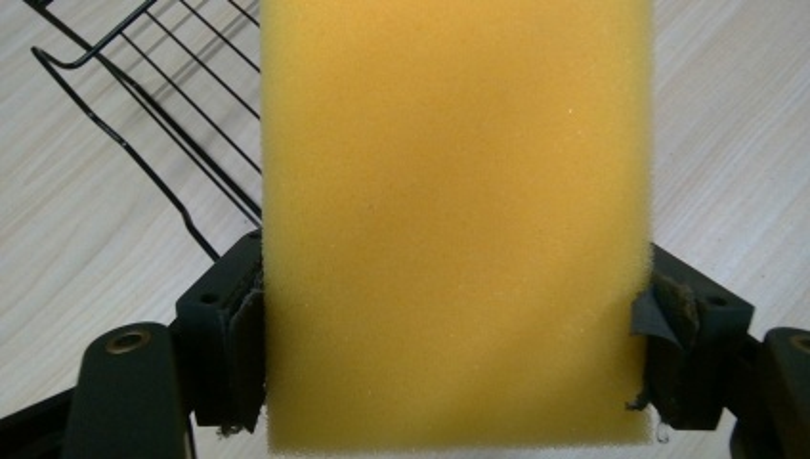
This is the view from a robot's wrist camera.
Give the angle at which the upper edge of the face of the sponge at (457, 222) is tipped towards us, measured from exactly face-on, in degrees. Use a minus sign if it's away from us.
2

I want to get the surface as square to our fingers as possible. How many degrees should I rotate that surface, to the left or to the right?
Turn it left by 1 degree.

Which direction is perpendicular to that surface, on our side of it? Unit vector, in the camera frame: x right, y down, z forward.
[0.01, 0.05, -1.00]

